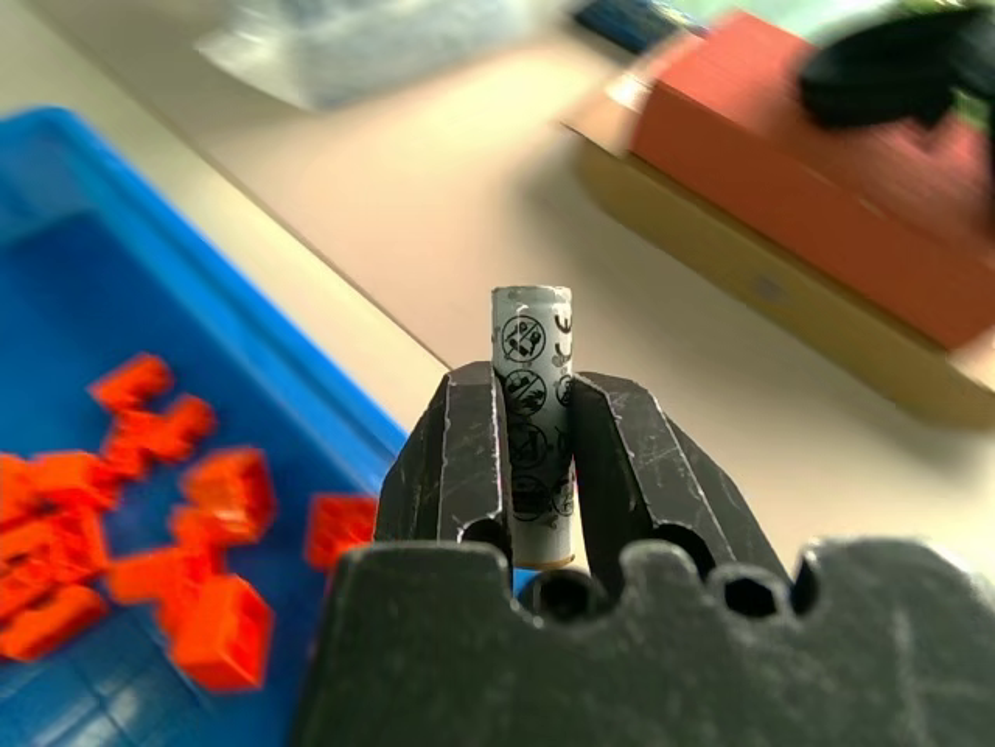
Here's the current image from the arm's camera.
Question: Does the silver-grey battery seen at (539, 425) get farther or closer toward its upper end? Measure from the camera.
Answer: closer

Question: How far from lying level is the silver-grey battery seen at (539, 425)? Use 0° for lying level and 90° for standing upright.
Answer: 37°

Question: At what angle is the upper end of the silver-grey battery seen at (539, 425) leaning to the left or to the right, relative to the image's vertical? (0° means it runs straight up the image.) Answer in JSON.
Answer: {"direction": "left", "degrees": 2}

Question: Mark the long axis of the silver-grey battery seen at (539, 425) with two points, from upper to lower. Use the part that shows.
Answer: (535, 287) and (543, 568)

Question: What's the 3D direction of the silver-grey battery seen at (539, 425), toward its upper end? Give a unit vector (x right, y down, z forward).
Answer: [-0.04, -1.00, -0.09]

